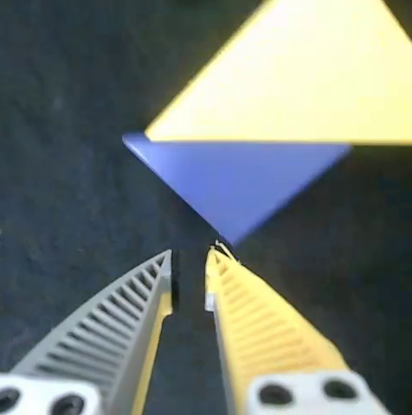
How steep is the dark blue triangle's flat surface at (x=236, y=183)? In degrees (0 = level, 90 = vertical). 0 degrees
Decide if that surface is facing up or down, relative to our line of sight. Down
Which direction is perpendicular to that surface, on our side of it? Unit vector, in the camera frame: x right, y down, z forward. x=0.01, y=0.38, z=-0.92
